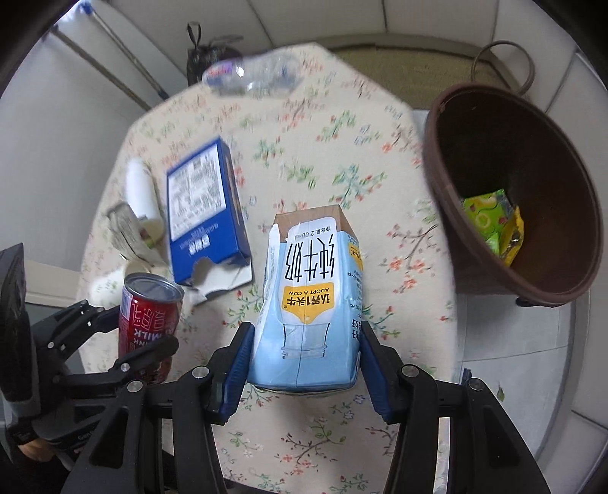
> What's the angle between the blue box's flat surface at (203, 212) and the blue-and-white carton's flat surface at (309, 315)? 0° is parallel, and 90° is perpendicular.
29°
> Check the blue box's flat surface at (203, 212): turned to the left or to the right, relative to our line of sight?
left
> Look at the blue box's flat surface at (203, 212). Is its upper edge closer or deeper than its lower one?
deeper
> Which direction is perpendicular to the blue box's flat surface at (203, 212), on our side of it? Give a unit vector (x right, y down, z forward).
[-0.29, -0.24, -0.93]
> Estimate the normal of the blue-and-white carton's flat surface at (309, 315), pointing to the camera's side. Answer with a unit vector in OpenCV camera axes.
[-0.26, -0.68, -0.68]
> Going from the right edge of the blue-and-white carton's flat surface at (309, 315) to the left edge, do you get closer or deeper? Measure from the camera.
deeper
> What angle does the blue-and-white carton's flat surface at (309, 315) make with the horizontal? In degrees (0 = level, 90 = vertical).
29°
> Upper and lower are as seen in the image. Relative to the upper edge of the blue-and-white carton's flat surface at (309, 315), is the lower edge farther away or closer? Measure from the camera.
closer
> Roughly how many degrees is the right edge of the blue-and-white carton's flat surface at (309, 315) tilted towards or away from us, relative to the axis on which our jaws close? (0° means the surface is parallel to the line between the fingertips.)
15° towards
